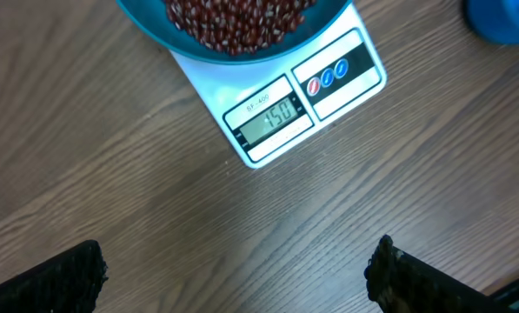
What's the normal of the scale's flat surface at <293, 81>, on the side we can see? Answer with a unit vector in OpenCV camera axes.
[0.13, 0.25, -0.96]
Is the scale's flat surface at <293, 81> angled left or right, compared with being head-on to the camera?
Right
